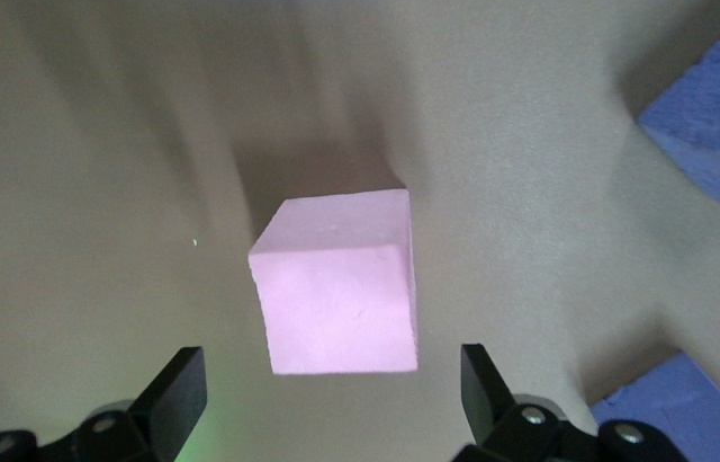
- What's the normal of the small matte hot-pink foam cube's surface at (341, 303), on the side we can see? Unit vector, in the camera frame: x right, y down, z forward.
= [-0.09, 0.39, -0.91]
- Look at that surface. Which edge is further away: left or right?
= left
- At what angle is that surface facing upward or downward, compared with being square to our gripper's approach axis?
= down by 12°
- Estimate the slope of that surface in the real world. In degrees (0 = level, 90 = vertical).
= 3°
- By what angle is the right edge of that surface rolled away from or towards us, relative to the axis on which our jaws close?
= towards by 6°
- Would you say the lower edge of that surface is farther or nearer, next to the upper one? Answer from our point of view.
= farther
